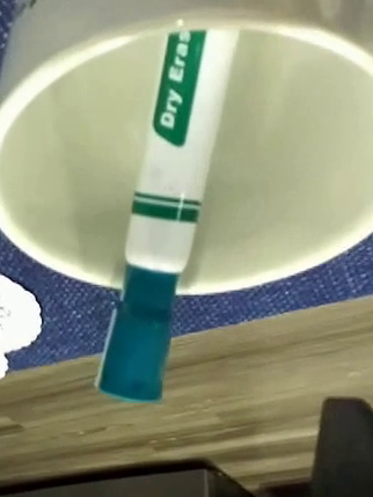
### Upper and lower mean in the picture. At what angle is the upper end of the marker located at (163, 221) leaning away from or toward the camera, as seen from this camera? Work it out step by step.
Ends: upper (204, 27); lower (126, 400)
Axis, lower to upper (right, down, forward): [0.19, -0.97, -0.13]
Result: 6° toward.

